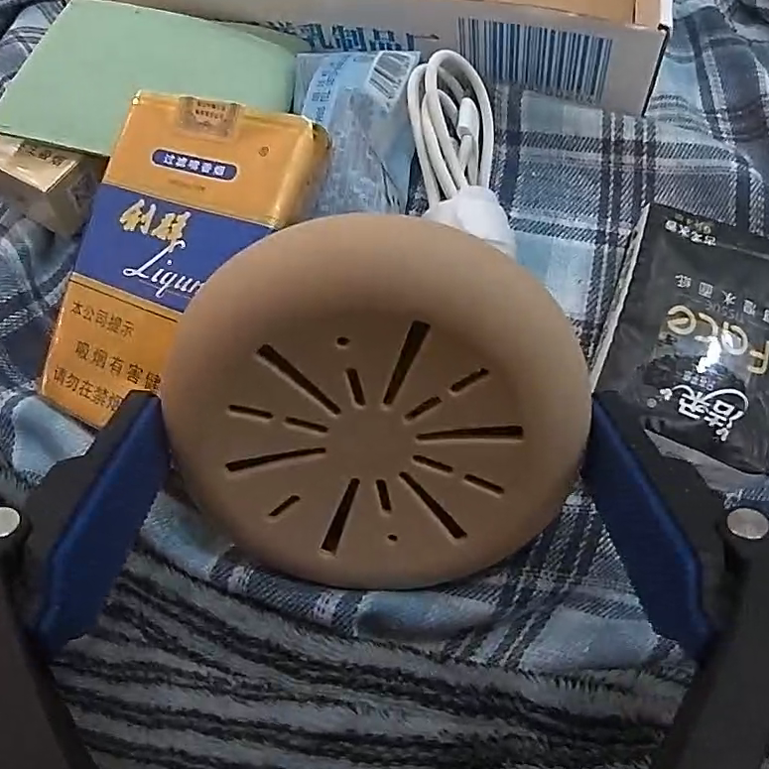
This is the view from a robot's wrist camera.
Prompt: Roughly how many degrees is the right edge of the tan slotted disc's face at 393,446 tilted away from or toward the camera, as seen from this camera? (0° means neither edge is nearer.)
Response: toward the camera by 3°

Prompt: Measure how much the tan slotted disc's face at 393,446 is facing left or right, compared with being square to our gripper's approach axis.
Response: left by 5°

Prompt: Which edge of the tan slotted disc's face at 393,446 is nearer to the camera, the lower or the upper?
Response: the upper edge

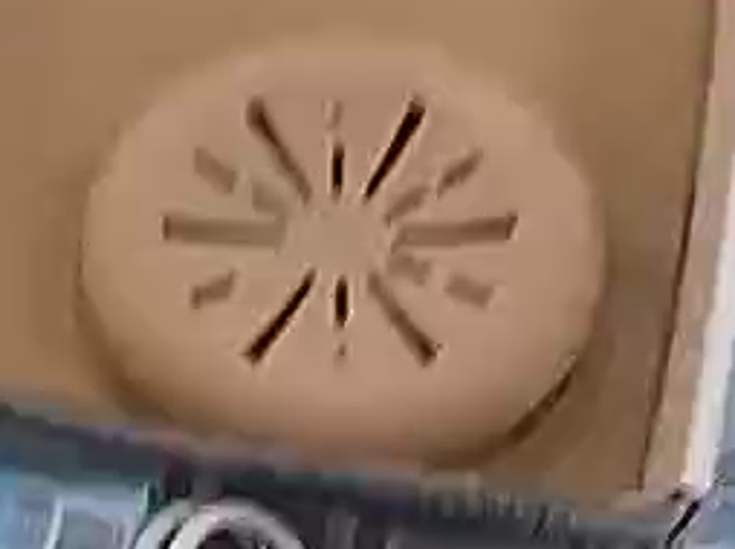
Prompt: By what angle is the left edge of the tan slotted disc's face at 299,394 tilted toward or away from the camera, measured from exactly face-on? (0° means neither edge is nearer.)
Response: away from the camera by 5°

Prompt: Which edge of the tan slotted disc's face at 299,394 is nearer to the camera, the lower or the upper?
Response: the lower edge

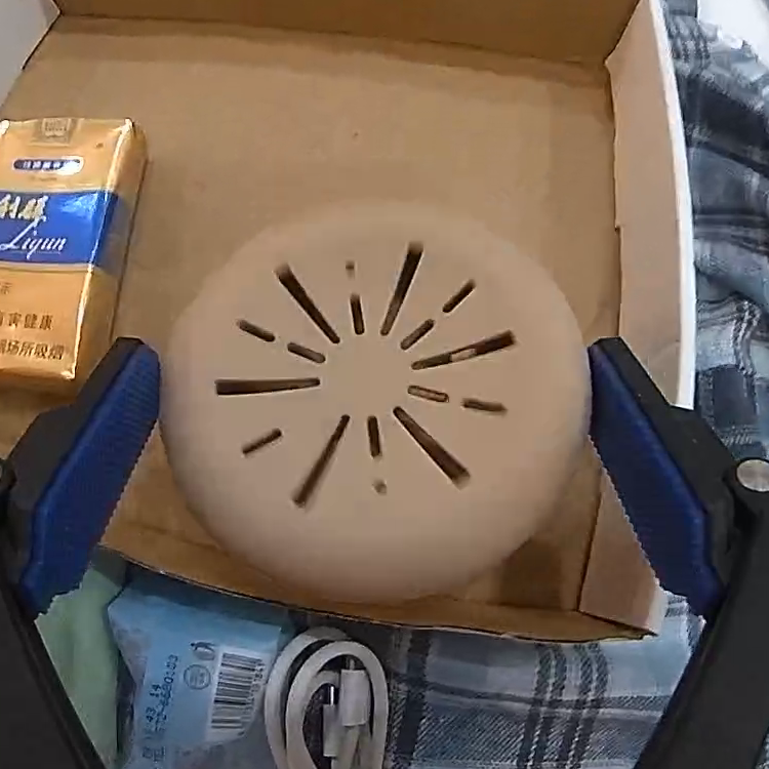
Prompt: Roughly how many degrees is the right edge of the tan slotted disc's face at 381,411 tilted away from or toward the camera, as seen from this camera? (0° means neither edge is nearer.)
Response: toward the camera by 6°

